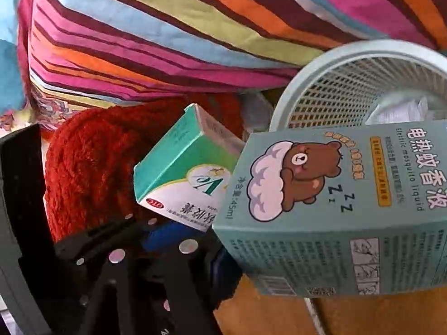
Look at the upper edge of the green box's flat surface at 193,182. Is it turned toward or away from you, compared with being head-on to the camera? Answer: toward
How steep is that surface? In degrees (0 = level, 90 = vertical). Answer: 65 deg
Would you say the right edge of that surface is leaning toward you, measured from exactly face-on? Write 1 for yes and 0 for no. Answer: 0
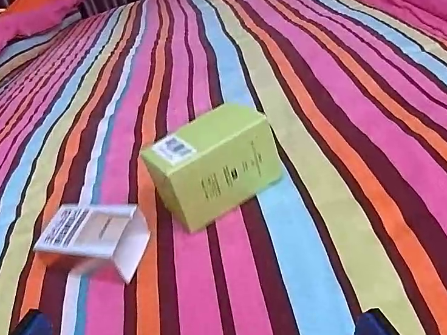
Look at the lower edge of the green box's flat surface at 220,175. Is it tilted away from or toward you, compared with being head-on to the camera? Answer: away
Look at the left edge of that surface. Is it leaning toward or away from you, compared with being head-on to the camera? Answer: toward
